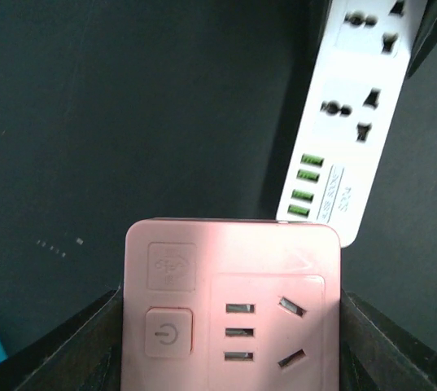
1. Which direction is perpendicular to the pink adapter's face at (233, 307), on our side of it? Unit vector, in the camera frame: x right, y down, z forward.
x=-0.03, y=-0.05, z=-1.00
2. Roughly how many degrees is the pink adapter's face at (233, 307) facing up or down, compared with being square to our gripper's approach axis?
up by 28°
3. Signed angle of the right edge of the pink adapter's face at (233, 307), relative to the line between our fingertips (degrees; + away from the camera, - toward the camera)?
1
